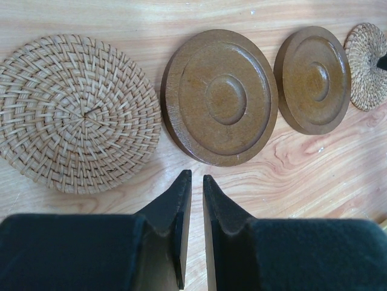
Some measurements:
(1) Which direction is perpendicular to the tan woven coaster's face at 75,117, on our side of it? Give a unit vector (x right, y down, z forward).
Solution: [0.42, 0.00, -0.91]
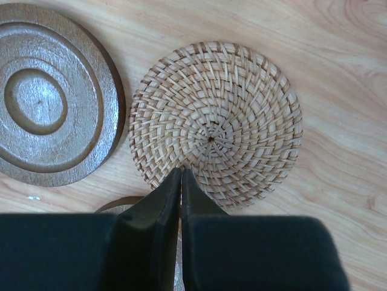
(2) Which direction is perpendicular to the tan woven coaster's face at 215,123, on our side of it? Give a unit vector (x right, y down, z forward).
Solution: [-0.08, 0.26, -0.96]
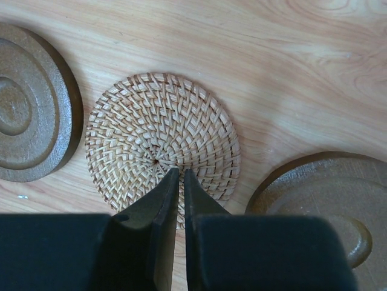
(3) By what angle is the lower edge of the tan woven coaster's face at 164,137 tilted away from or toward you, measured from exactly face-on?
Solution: away by 13°
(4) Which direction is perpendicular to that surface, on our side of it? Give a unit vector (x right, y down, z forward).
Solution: [-0.18, 0.24, -0.95]
